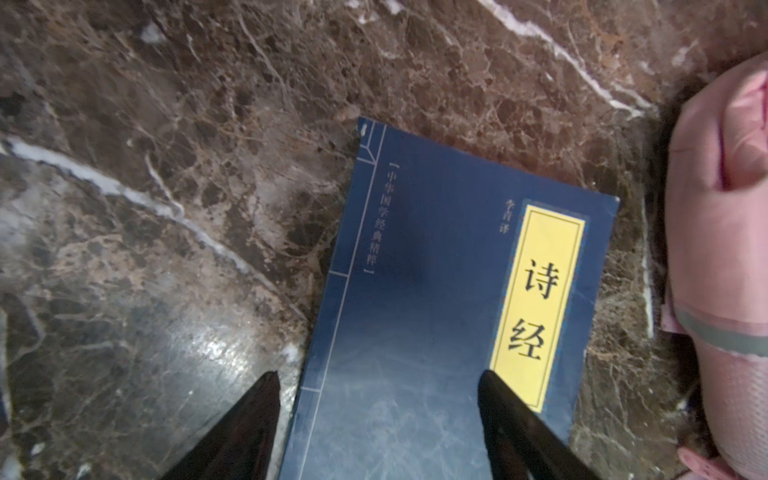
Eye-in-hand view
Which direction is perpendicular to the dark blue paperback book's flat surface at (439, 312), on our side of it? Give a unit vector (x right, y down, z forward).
[0.14, 0.04, -0.99]
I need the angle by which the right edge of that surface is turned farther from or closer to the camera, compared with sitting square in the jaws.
6° farther from the camera.
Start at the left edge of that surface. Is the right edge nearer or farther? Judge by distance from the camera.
Farther.
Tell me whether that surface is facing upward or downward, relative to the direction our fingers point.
Upward.
